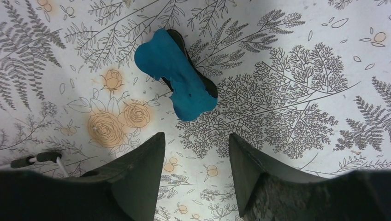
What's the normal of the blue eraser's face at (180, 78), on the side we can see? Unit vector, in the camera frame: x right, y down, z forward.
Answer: [-0.05, 0.42, -0.91]
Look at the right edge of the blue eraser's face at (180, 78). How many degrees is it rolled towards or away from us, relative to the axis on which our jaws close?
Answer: 2 degrees towards us
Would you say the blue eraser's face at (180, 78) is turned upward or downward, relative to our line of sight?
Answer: downward
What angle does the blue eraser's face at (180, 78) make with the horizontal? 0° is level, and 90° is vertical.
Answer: 5 degrees
